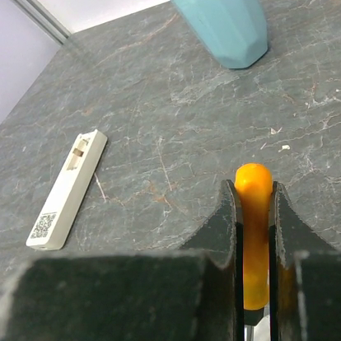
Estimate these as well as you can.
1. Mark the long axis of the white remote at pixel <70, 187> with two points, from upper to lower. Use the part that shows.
<95, 129> and <42, 250>
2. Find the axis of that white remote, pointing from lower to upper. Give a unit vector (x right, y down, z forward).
[0.18, -0.82, 0.54]
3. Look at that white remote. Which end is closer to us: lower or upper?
lower
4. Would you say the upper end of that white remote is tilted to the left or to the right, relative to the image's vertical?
right
